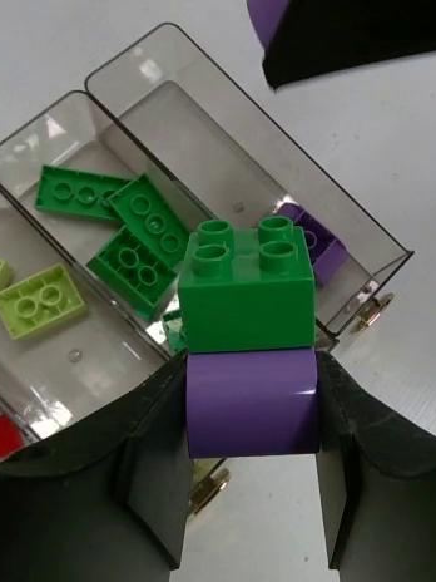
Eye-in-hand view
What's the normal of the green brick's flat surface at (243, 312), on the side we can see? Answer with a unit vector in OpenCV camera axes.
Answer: x=-0.10, y=0.42, z=-0.90
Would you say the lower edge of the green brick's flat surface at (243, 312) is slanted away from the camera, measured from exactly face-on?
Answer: Yes.
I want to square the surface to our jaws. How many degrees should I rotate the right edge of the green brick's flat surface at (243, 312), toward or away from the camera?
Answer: 0°.
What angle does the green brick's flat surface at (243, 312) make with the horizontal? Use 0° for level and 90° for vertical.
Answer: 39°.
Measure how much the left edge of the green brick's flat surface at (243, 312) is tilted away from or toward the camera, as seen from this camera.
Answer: 3° away from the camera.
